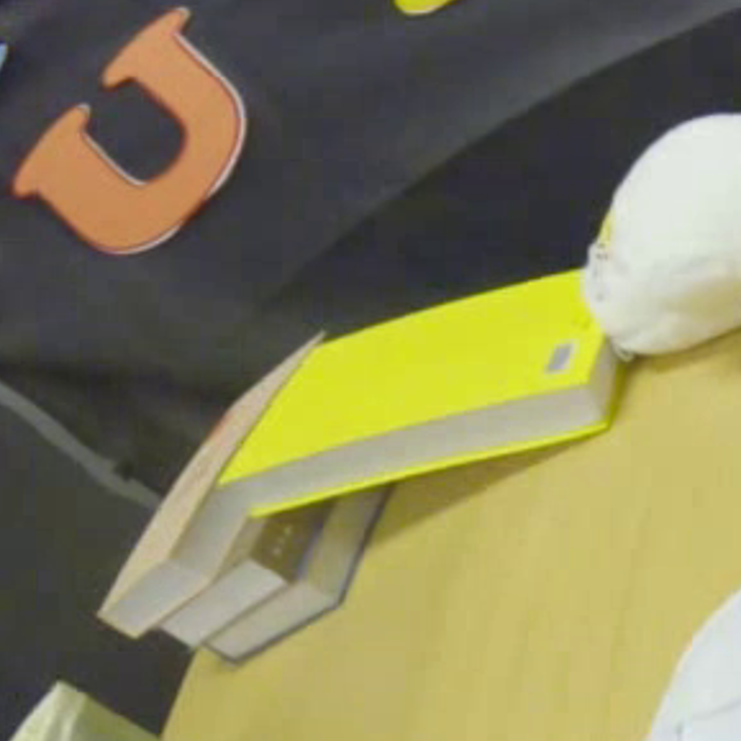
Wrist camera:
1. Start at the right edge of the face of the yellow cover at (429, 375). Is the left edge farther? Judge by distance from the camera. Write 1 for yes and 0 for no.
1
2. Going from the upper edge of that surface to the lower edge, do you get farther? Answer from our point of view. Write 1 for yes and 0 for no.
0
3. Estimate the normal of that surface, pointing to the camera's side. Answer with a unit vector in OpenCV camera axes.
x=-0.50, y=-0.76, z=-0.42
